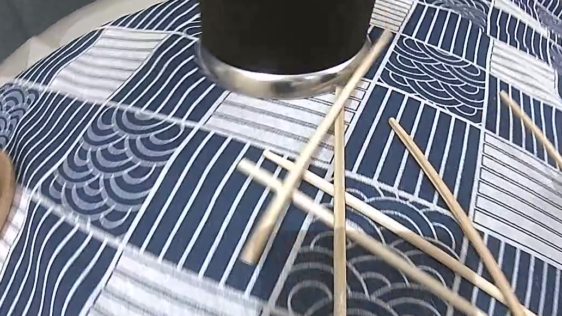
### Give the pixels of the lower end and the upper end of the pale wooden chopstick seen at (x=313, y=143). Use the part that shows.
(x=246, y=262) and (x=388, y=31)

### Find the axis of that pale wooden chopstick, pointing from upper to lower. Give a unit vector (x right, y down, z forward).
x=-0.45, y=0.72, z=-0.52

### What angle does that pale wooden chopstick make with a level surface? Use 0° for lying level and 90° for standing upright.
0 degrees

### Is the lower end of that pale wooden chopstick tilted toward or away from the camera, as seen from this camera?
Toward

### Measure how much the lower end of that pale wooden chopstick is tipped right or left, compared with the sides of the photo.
32 degrees left

